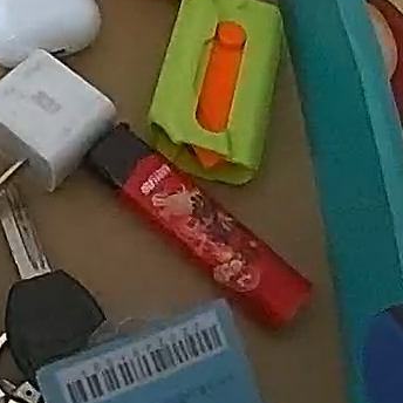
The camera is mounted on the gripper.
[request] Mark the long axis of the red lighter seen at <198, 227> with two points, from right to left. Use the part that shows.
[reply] <296, 316> and <100, 138>
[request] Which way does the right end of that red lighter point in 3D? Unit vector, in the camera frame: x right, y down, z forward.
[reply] x=0.74, y=0.66, z=-0.11
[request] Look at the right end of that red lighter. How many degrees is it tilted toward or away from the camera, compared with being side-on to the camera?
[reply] Toward by 5 degrees.
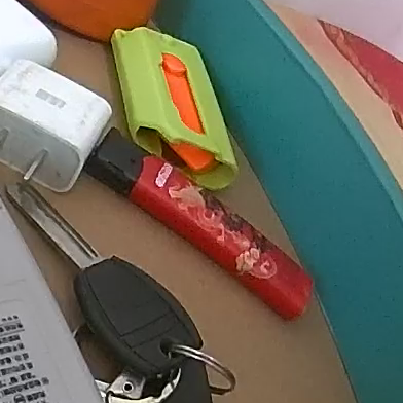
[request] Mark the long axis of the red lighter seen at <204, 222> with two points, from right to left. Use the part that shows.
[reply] <308, 304> and <94, 150>
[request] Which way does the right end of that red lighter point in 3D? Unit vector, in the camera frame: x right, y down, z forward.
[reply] x=0.83, y=0.55, z=0.11
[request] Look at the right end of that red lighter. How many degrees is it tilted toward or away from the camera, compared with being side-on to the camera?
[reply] Away by 8 degrees.
